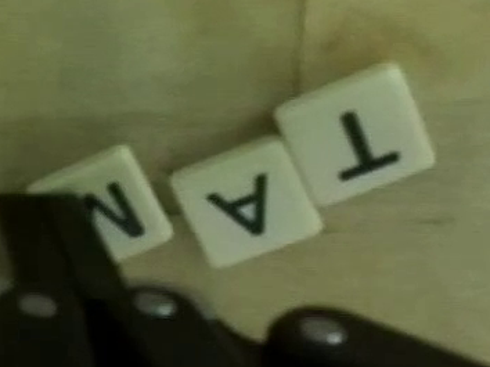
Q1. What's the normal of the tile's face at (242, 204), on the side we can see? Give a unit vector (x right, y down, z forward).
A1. x=0.17, y=0.48, z=-0.86

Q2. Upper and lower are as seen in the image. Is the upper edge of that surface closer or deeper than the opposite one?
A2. closer

